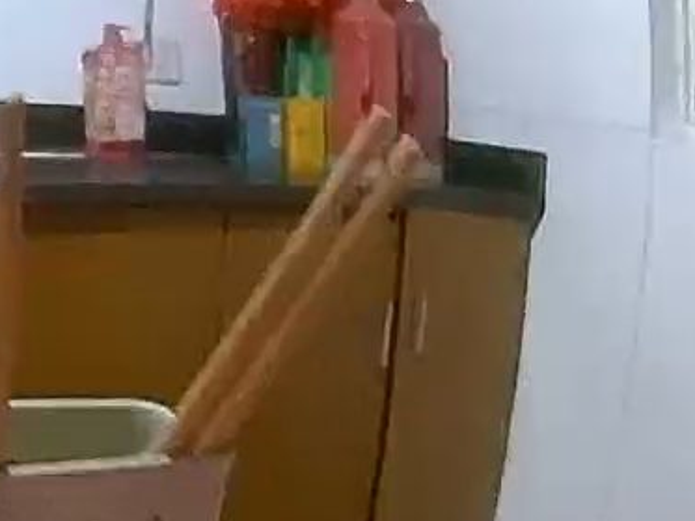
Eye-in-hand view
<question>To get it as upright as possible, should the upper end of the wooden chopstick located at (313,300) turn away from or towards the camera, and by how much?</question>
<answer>turn it away from the camera by 5°</answer>
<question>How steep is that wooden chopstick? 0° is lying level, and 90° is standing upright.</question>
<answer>60°</answer>
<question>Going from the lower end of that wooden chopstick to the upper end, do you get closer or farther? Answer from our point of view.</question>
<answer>closer</answer>
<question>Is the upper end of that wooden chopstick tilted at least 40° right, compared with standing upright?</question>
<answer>no</answer>
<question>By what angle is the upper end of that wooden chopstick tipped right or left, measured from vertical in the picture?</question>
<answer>right by 35°</answer>
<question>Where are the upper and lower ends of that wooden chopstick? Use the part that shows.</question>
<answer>(418,143) and (199,453)</answer>
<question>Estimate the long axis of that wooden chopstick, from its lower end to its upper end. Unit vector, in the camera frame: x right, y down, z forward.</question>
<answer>x=0.60, y=-0.79, z=-0.15</answer>
